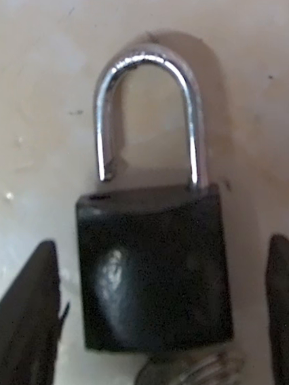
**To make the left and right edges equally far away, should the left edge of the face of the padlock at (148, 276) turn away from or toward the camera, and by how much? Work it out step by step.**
Normal (right, down, forward): [-0.14, 0.27, -0.95]
Result: Turn it 8° toward the camera

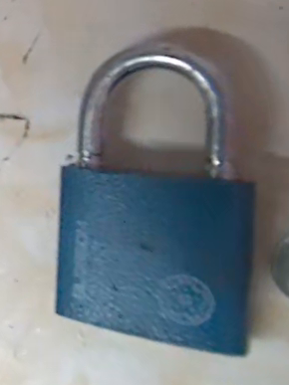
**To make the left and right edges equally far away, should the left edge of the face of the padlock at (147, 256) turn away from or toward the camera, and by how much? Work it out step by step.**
Normal (right, down, forward): [-0.27, 0.03, -0.96]
Result: Turn it 16° toward the camera

